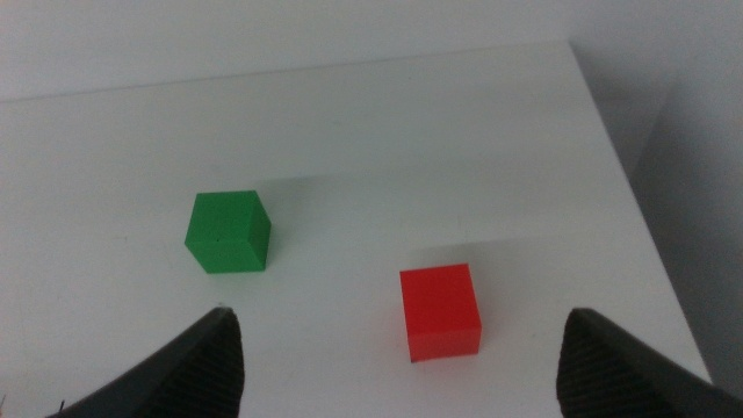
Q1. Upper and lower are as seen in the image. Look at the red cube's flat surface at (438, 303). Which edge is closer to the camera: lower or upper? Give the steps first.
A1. Normal (right, down, forward): [-0.10, -0.56, -0.82]
Result: the lower edge

